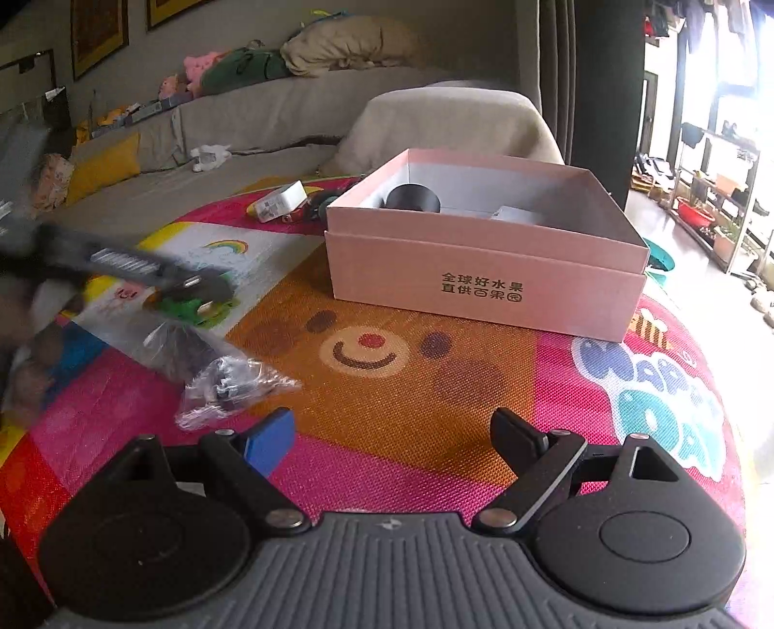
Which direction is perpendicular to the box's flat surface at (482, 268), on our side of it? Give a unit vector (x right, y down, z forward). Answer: x=-0.33, y=0.53, z=-0.78
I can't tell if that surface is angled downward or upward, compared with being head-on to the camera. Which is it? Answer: Downward.
